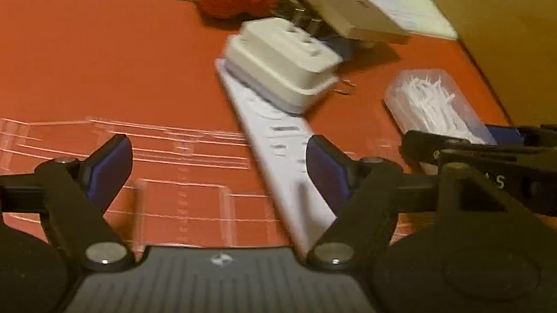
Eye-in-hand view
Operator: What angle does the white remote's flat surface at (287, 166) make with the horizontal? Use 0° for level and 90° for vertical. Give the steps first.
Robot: Normal (right, down, forward): x=0.28, y=-0.61, z=-0.74
Up: x=0.31, y=-0.52, z=-0.80
Result: 7°
